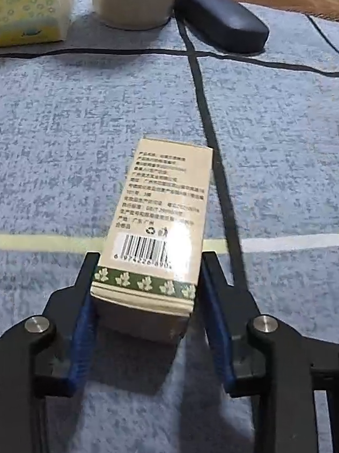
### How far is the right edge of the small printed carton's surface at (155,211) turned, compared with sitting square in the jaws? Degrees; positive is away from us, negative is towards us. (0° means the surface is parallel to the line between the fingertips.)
-2

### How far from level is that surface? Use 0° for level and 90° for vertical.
8°

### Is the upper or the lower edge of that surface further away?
upper

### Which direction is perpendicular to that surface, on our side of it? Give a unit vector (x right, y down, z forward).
[0.02, -0.59, -0.80]

